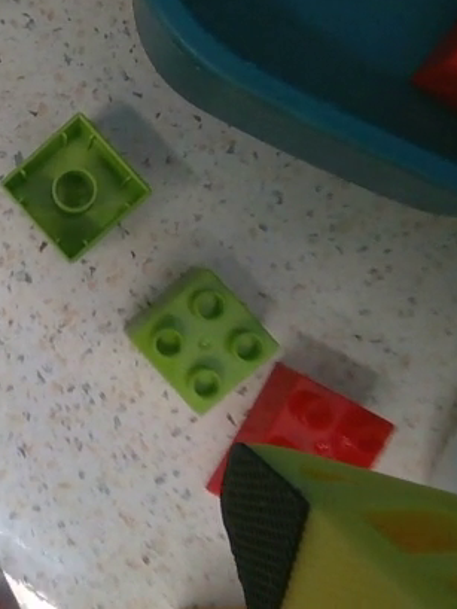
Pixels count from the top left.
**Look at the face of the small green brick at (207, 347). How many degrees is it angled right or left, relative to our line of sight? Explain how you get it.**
Normal (right, down, forward): [0.25, 0.06, -0.97]
Result: 13° right.

